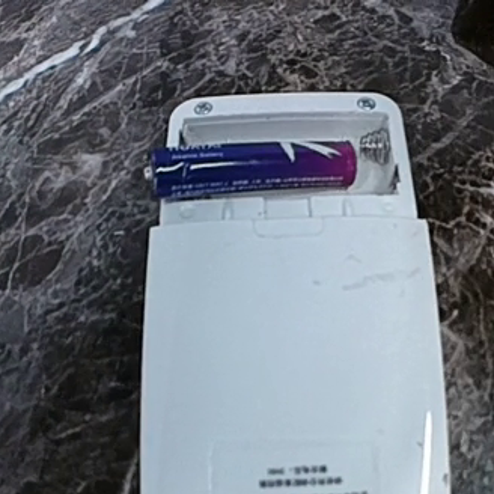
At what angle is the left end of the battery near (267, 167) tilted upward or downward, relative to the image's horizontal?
3 deg down
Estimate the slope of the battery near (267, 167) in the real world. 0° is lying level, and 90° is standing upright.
13 deg
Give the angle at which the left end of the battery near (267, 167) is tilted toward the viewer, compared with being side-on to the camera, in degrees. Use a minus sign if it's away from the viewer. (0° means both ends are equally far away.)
11
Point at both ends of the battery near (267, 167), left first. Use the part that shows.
(146, 176) and (388, 165)
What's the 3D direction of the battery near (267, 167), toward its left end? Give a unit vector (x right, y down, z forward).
x=-0.99, y=0.08, z=-0.14
